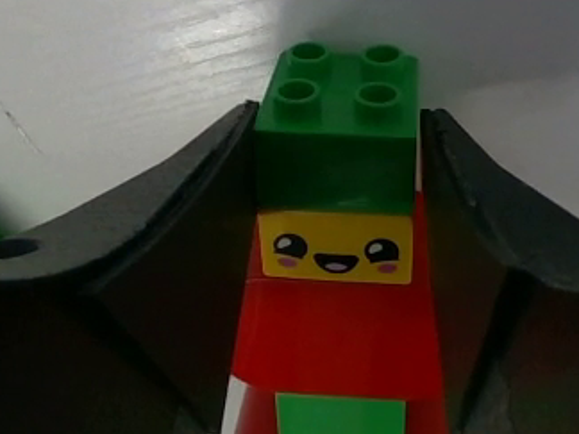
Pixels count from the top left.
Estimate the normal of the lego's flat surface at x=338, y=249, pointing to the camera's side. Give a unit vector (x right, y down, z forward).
x=-0.12, y=0.69, z=-0.71

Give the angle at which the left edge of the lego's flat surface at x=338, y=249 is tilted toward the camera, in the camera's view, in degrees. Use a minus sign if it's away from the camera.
-5

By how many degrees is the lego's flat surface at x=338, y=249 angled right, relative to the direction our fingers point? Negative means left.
-1

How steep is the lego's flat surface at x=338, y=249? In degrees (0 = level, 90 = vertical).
3°

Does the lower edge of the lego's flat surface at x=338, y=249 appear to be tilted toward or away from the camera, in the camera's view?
away

